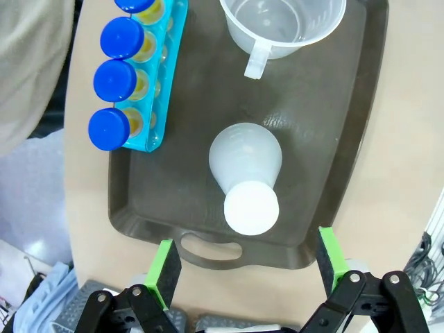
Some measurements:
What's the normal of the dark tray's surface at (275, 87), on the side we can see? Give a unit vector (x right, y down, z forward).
(-0.06, 0.31, -0.95)
